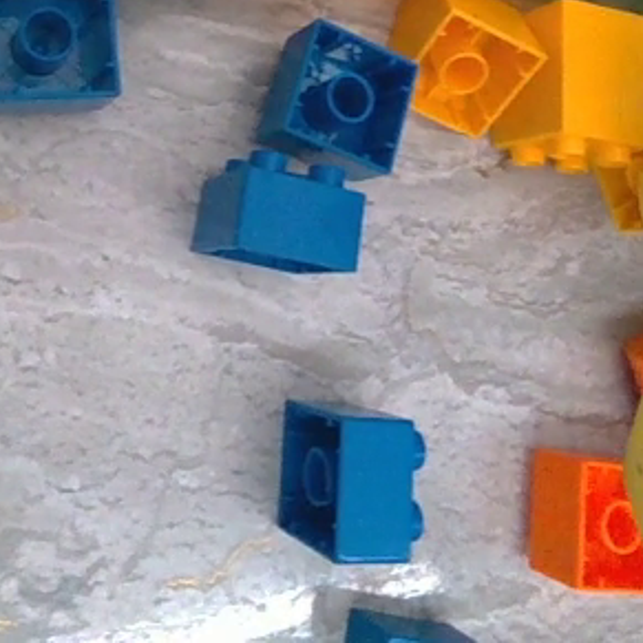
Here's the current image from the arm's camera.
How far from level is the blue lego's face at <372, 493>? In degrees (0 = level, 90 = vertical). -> 1°.
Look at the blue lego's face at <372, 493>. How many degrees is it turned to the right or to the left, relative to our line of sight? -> Right by 31°.
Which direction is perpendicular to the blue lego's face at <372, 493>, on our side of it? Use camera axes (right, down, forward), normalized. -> x=0.46, y=0.06, z=-0.89
